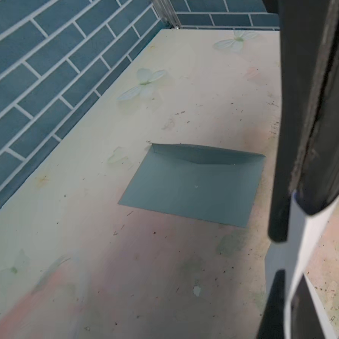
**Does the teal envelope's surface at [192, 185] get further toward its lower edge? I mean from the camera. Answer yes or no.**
no

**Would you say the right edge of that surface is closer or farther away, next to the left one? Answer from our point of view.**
closer

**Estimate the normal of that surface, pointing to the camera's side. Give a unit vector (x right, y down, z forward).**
x=-0.47, y=-0.52, z=-0.71

